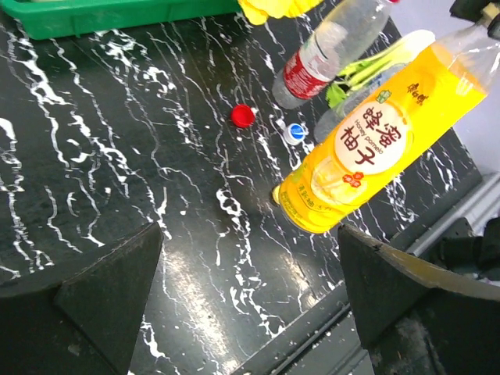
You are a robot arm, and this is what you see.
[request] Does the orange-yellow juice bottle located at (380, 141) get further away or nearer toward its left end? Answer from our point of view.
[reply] further away
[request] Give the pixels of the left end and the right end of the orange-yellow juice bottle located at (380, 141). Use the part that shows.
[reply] (294, 223) and (498, 30)
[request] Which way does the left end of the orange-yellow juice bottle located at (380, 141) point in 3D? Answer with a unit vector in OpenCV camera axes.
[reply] x=-0.50, y=0.62, z=0.60
